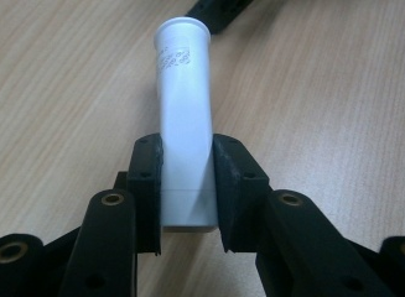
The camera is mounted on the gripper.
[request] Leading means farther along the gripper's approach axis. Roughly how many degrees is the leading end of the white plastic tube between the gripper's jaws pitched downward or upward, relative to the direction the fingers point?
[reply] 55° up
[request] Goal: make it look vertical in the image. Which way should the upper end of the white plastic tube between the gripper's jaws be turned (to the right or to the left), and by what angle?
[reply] turn it 3° right
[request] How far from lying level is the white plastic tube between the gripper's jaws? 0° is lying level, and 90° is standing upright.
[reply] 7°
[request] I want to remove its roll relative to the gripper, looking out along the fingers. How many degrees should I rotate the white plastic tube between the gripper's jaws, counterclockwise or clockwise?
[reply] turn it 1° CW
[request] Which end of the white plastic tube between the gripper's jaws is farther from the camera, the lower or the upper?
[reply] upper
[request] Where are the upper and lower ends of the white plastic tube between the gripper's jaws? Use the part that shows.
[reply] (180, 17) and (190, 230)
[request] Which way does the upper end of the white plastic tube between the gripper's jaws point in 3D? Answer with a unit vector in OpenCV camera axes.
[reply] (-0.06, -0.95, 0.30)
